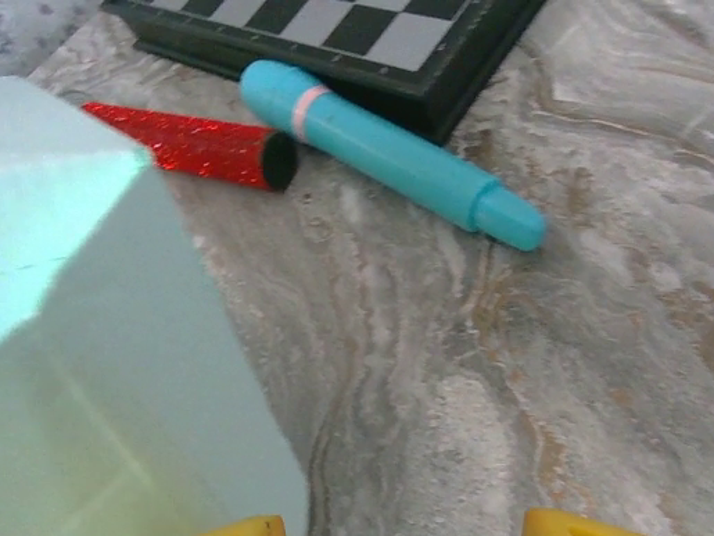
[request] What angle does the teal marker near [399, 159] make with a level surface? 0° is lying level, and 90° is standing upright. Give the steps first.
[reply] Ends: right [543, 238]; left [243, 74]
Axis, left to right (right, down, forward): [0.70, 0.48, -0.52]
Up: [-0.37, -0.49, -0.79]
Result: 5°
